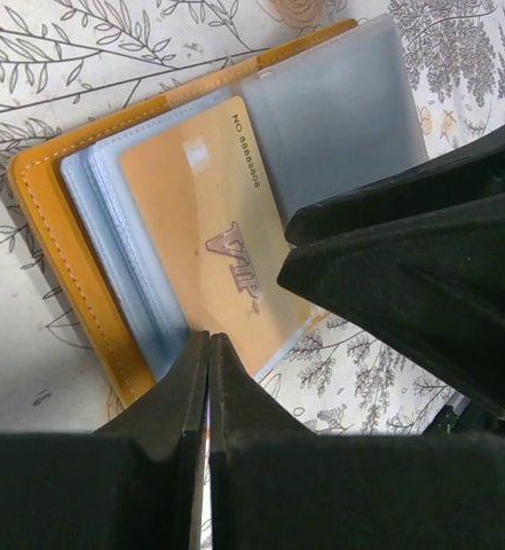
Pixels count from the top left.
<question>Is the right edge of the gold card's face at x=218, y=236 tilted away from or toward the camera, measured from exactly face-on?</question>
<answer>Away.</answer>
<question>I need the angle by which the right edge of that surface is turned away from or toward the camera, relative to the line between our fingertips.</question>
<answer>43 degrees away.</answer>
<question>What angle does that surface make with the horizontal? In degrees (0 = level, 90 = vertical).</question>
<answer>3 degrees.</answer>
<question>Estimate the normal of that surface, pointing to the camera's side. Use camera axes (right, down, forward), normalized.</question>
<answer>[0.74, 0.04, -0.67]</answer>
